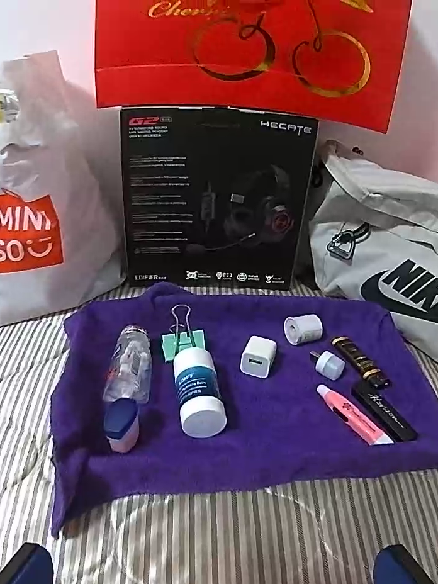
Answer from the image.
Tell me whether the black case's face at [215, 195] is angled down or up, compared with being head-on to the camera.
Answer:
Down
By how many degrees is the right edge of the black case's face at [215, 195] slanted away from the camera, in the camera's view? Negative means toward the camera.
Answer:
3
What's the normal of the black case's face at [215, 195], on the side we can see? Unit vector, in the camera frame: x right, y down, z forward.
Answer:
[0.05, 0.52, -0.85]
